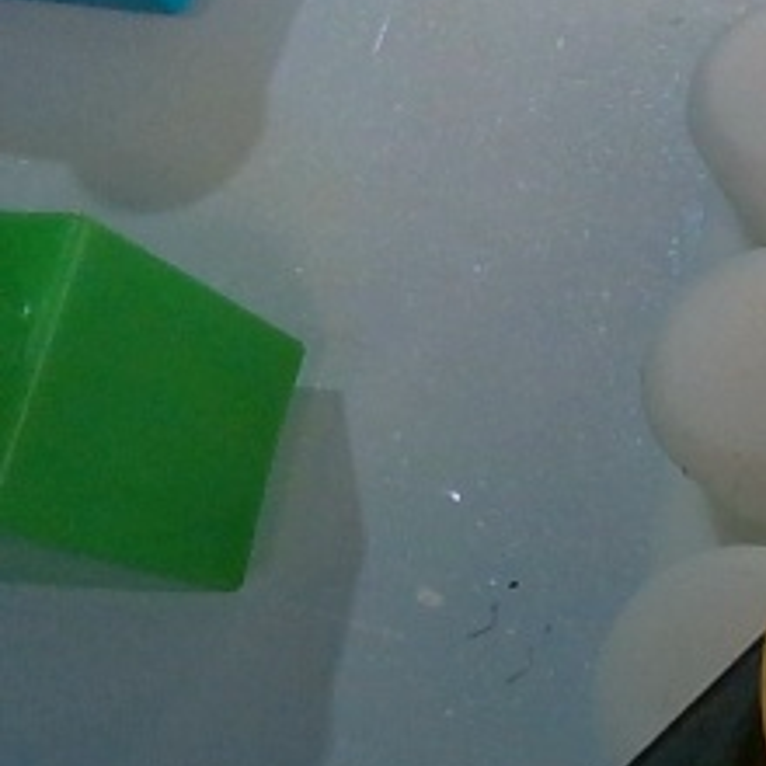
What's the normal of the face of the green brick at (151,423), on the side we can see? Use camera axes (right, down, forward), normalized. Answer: x=0.88, y=0.08, z=-0.47
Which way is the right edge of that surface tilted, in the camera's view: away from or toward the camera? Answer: Away
